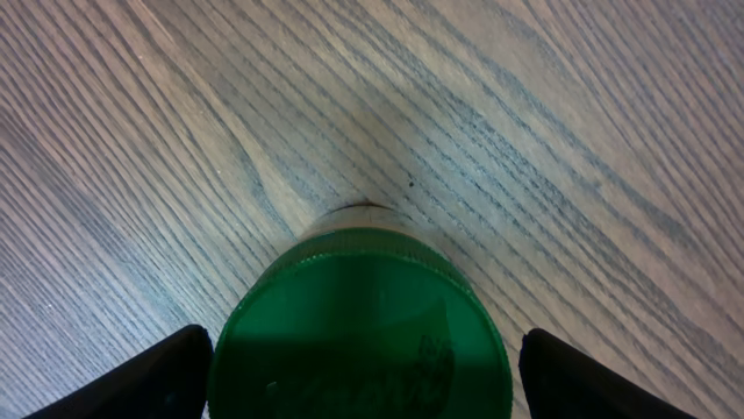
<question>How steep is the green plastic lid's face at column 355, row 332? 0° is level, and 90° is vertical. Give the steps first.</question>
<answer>Normal (right, down, forward): x=0.04, y=0.06, z=-1.00
Up: x=0.00, y=0.10, z=-0.99
Result: 4 deg</answer>
